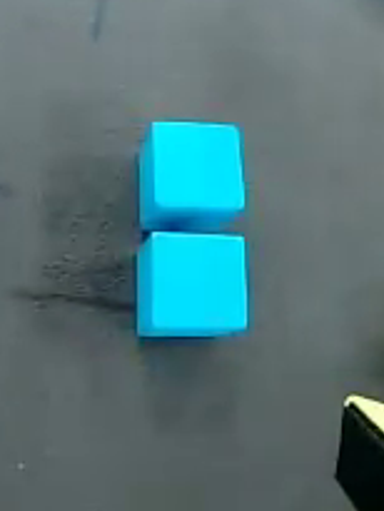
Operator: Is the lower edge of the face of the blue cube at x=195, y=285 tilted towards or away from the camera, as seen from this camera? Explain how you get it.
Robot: Normal (right, down, forward): x=0.26, y=-0.22, z=-0.94
Result: towards the camera
